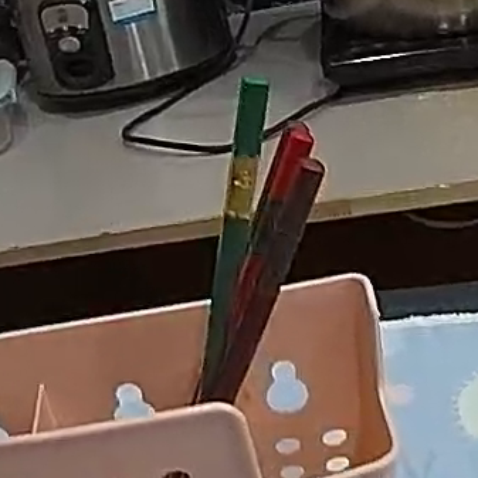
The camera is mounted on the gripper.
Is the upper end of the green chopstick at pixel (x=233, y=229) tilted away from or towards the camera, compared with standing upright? towards the camera
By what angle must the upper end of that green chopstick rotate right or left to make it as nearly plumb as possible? turn it 18° left
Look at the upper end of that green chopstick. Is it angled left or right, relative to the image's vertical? right
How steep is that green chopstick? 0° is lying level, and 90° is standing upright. 69°
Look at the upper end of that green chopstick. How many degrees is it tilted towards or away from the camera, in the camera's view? 36° towards the camera
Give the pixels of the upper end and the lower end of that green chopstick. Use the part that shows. (x=258, y=77) and (x=207, y=382)
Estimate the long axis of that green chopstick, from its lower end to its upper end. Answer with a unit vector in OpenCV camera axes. (0.14, -0.80, -0.58)
